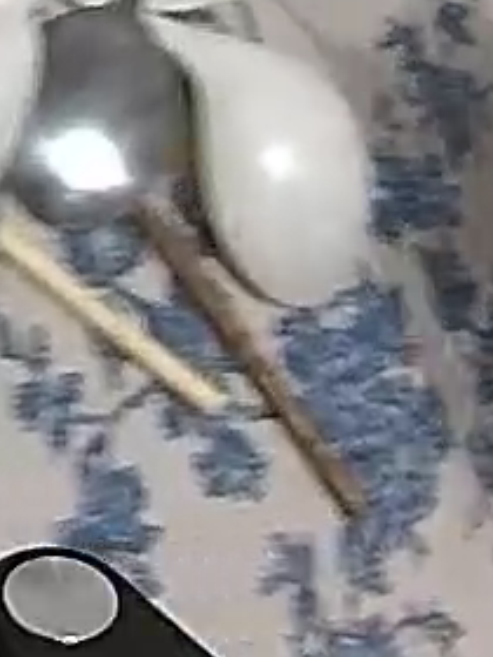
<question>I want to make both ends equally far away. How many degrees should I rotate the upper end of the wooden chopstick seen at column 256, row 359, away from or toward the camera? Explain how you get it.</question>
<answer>Ends: upper column 147, row 201; lower column 359, row 519
Axis, lower to upper (right, down, forward): (-0.59, -0.80, -0.09)
Result: turn it 7° away from the camera</answer>
